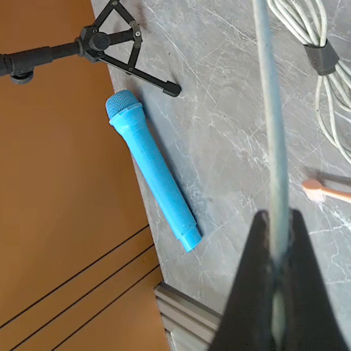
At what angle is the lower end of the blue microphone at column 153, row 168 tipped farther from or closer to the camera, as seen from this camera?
3° closer.

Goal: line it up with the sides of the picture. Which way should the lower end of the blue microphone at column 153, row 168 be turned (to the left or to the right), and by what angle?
Turn it 27° left.

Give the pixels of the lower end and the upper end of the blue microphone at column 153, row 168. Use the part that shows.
column 193, row 248 and column 115, row 93

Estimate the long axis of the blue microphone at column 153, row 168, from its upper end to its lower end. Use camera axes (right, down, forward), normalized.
x=0.52, y=0.86, z=-0.02

